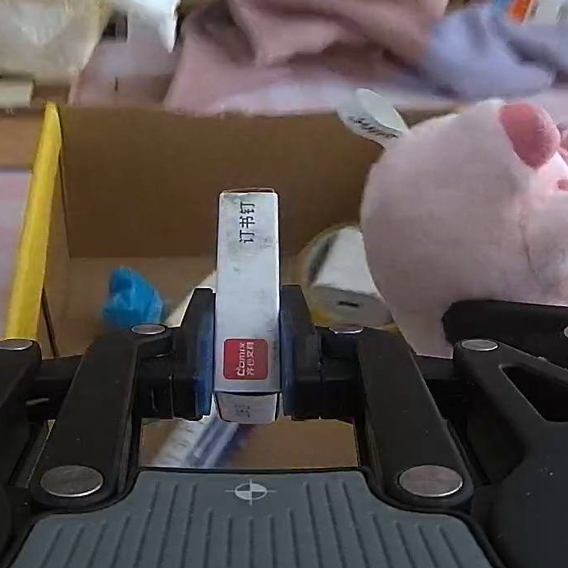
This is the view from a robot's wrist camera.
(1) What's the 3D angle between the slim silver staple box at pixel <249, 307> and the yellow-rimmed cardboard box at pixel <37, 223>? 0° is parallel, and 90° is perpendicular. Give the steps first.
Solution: Ends: lower <247, 424>; upper <251, 190>
Axis, upper to lower (right, down, forward): (0.02, 0.82, -0.57)
Other ends: upper <56, 105>; lower <23, 342>
Other axis, lower to upper: (-0.19, -0.76, 0.62)
Result: 11°
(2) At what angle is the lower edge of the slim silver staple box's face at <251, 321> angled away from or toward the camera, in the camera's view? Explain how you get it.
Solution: Normal (right, down, forward): (-0.04, -0.57, -0.82)
Result: 32° toward
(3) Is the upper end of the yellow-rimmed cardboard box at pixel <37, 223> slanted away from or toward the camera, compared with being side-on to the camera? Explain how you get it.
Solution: Ends: upper <56, 105>; lower <23, 342>
Axis, lower to upper (right, down, forward): (-0.19, -0.76, 0.62)
Result: Away
